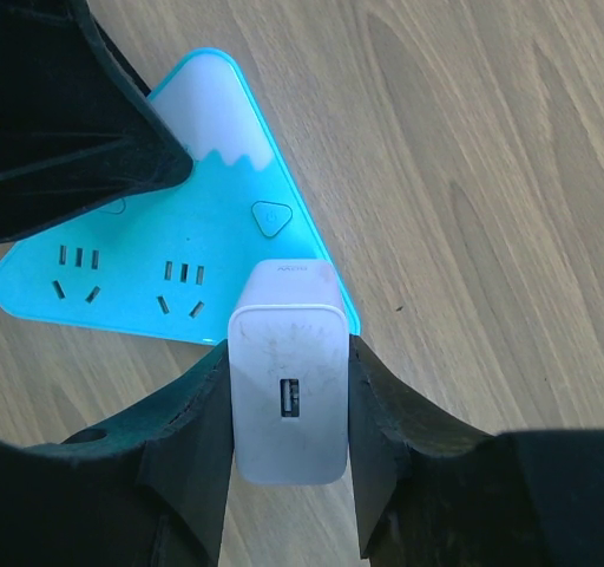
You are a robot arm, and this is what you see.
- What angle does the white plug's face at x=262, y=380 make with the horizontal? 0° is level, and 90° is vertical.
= 11 degrees
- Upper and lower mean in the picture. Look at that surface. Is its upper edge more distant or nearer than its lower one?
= Nearer
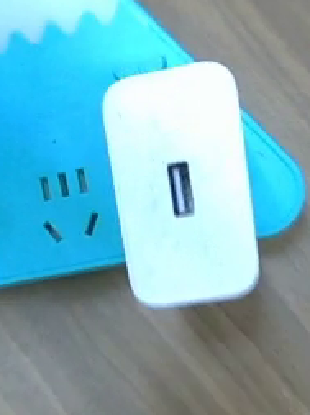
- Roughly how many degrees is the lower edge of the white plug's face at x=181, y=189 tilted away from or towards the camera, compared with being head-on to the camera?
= 2 degrees towards
